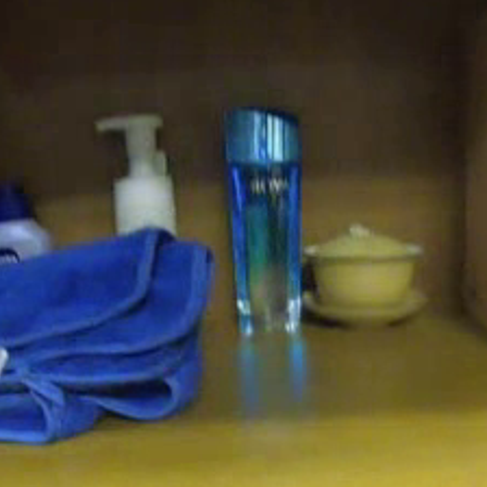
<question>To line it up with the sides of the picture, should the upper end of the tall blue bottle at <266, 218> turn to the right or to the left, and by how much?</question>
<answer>Turn it 2 degrees right.</answer>
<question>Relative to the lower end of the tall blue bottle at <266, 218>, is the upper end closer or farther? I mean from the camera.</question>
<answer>Closer.</answer>
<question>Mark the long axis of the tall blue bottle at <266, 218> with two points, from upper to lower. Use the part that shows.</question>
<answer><262, 107> and <270, 330></answer>
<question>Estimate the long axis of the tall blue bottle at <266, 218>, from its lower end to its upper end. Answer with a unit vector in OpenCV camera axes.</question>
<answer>[-0.05, -0.97, -0.22]</answer>
